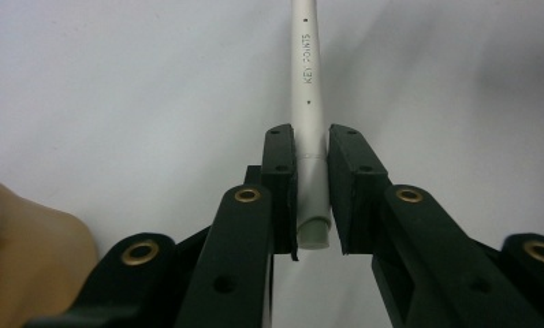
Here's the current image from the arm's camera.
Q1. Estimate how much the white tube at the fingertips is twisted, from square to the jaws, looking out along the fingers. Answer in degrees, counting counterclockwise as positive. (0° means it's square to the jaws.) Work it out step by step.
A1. Ends: upper (299, 0); lower (317, 248)
Axis, lower to upper (right, down, forward): x=-0.01, y=-0.92, z=0.40
Fingers: x=0.06, y=-0.30, z=0.95
Result: 3

